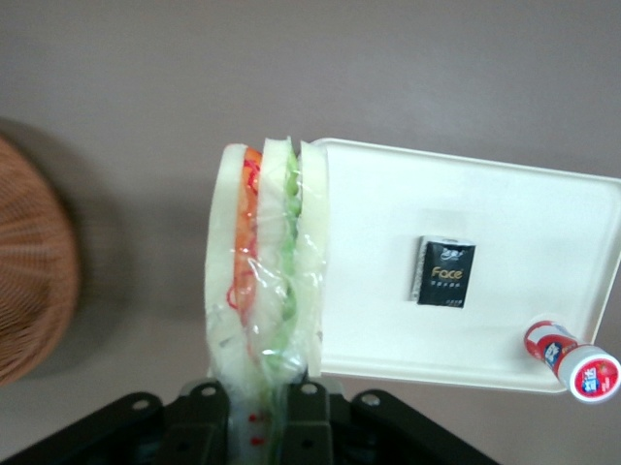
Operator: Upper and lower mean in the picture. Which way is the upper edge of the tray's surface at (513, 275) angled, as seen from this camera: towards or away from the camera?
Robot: Towards the camera.
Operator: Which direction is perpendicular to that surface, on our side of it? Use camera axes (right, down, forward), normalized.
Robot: x=0.02, y=0.21, z=-0.98
